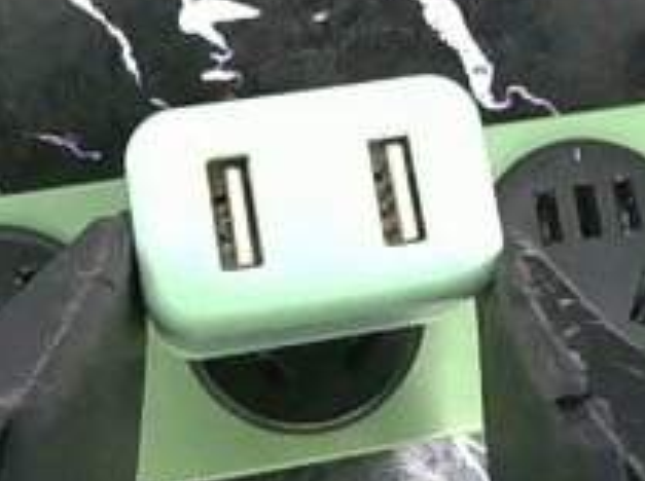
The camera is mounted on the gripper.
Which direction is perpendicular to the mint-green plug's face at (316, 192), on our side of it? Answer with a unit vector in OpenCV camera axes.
x=0.06, y=-0.25, z=-0.97
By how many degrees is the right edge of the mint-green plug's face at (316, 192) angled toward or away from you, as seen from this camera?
away from me by 3 degrees
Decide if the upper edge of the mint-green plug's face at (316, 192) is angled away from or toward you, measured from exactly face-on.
away from me
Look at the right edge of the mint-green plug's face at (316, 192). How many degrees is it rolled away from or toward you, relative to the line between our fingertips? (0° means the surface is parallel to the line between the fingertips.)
away from me by 3 degrees
